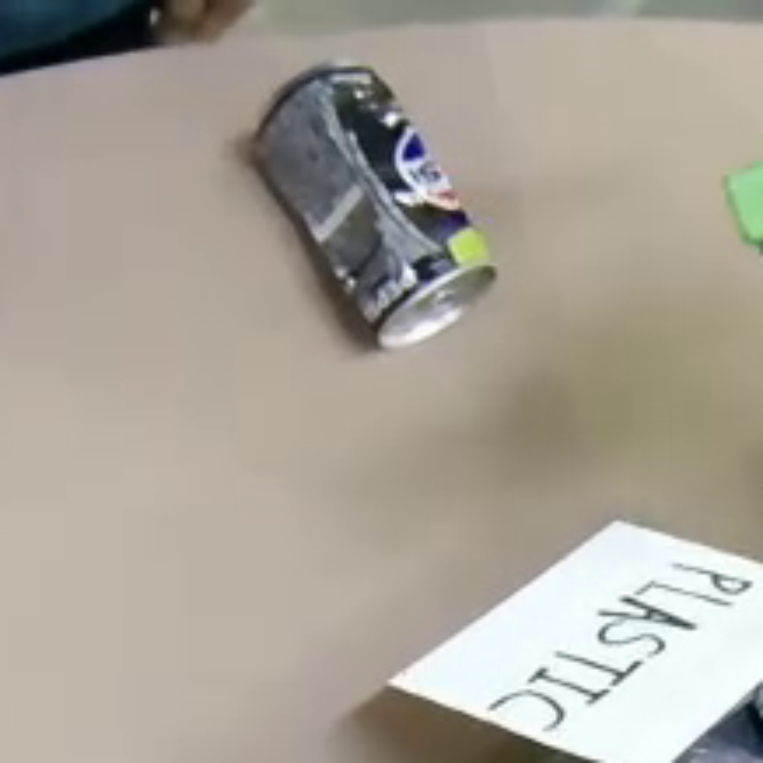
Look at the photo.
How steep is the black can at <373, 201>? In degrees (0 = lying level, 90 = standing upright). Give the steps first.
Ends: upper <294, 82>; lower <454, 320>
Axis, lower to upper (right, down, forward): (-0.52, -0.79, 0.31)
Up: (0.44, -0.53, -0.72)
Result: 2 degrees
